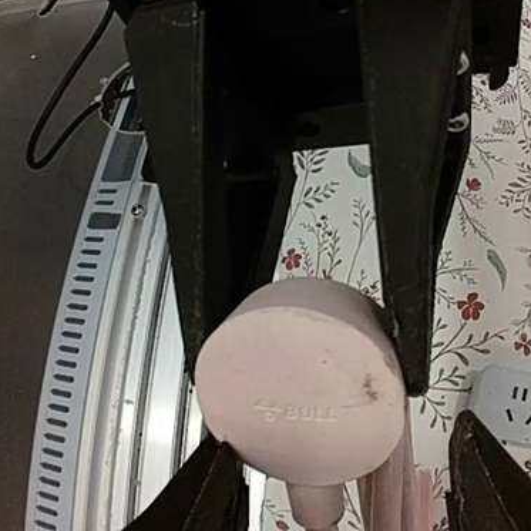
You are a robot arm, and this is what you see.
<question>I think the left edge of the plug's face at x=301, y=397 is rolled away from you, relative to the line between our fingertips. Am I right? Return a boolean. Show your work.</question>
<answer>Normal (right, down, forward): x=-0.33, y=0.27, z=-0.91
Line between the fingertips: x=0.99, y=-0.01, z=-0.16
Result: true</answer>
